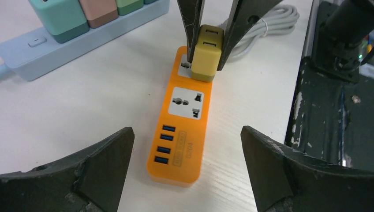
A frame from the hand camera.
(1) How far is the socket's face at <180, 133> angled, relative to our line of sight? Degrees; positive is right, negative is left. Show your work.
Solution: Normal (right, down, forward): [0.11, -0.47, -0.88]
Result: 5
